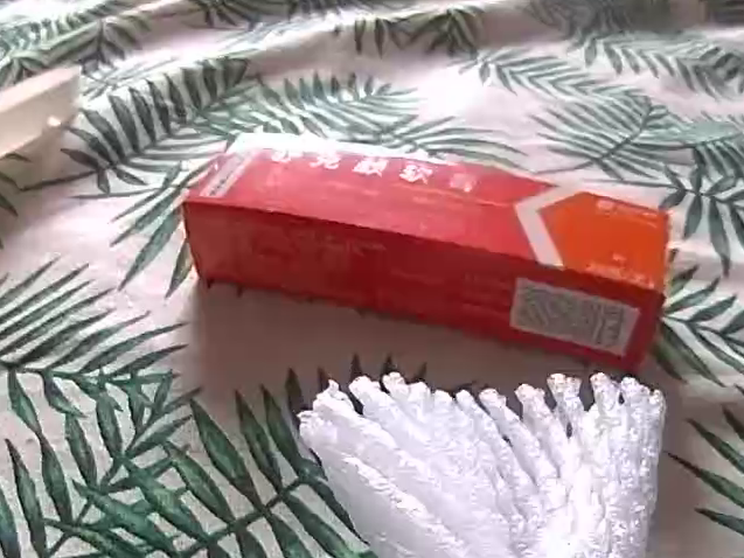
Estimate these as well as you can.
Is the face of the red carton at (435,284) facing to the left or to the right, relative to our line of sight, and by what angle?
Left by 19°.
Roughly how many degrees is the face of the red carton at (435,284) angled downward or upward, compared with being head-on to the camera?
Down by 34°.
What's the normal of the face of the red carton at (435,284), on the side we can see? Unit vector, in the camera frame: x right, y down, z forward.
(-0.33, 0.54, -0.77)
